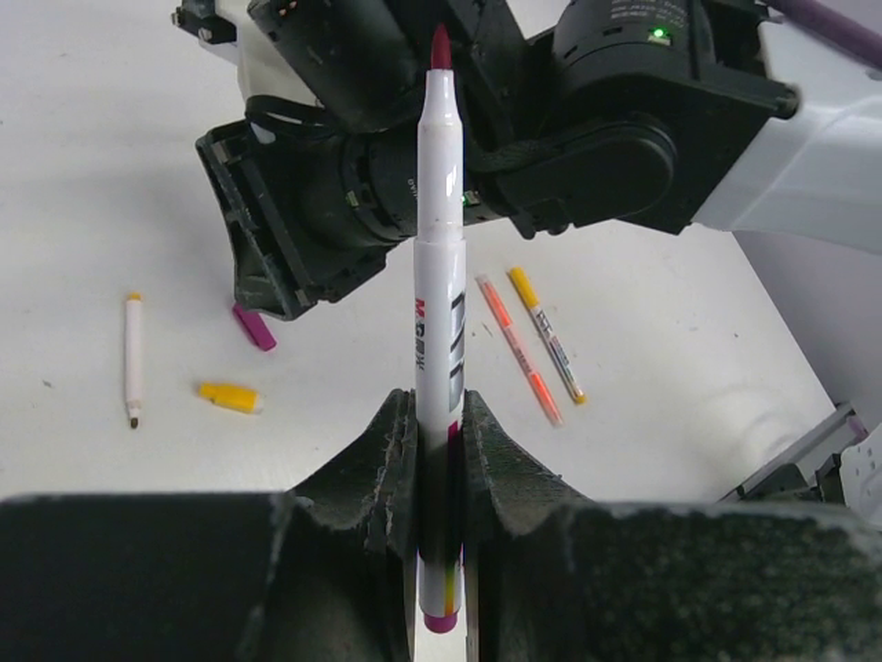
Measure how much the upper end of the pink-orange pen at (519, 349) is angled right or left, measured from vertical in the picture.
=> Left by 28°
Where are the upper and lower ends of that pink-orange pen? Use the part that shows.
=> (480, 275) and (559, 426)
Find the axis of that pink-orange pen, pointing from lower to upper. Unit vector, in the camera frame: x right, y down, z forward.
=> (-0.44, -0.88, 0.20)
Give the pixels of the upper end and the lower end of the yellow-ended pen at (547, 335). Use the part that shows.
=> (514, 267) and (582, 403)
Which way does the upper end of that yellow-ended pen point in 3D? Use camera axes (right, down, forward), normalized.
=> (-0.41, -0.89, 0.20)
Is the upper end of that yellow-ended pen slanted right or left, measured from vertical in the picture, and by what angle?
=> Left by 27°
